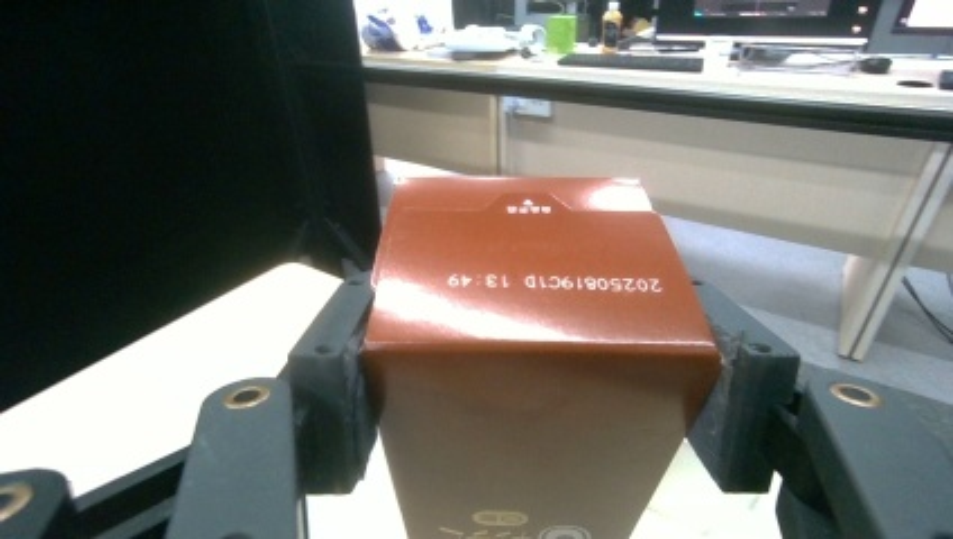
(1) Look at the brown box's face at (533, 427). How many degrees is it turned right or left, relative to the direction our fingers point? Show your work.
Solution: Normal (right, down, forward): x=-0.01, y=0.62, z=-0.78
Fingers: x=-0.01, y=-0.31, z=0.95
Result: left by 1 degree
